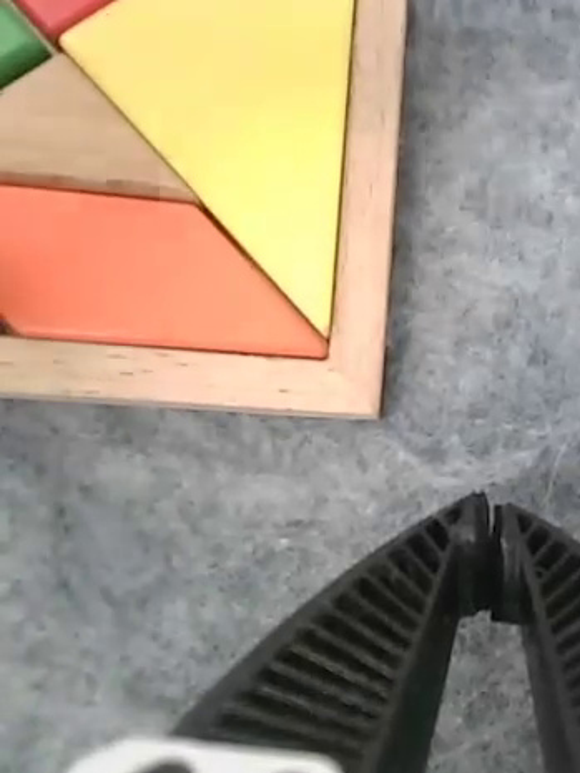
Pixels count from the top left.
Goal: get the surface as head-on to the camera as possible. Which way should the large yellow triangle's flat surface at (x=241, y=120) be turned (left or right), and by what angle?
turn it right by 8°
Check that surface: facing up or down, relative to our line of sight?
up
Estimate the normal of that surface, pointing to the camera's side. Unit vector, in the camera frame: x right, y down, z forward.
(-0.09, -0.17, -0.98)
